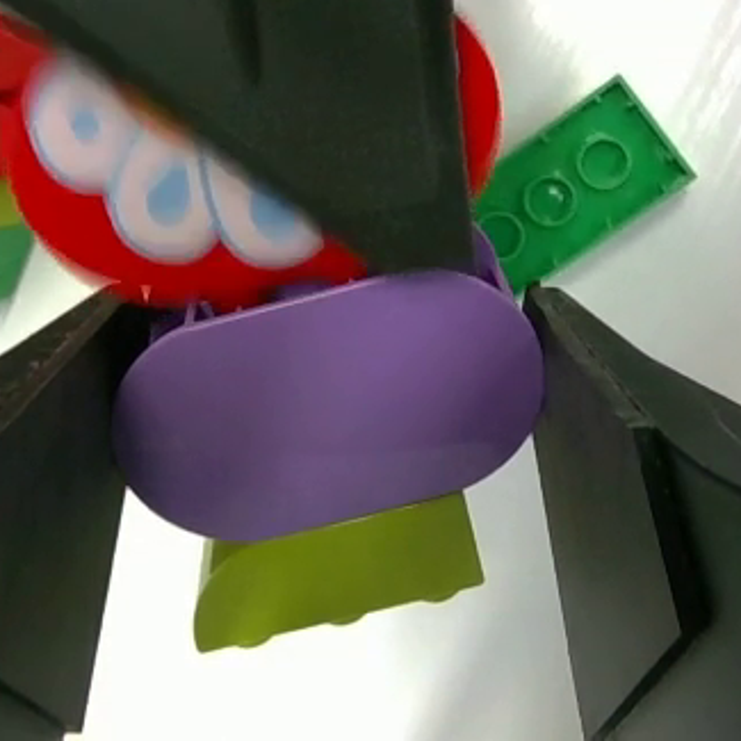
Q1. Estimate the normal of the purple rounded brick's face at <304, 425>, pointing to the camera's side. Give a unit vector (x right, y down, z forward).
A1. x=0.05, y=0.49, z=-0.87

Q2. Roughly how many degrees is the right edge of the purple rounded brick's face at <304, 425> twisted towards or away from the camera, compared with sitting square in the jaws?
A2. Away by 3°

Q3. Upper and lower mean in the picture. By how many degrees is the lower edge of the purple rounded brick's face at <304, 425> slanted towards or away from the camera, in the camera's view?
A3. Away by 33°

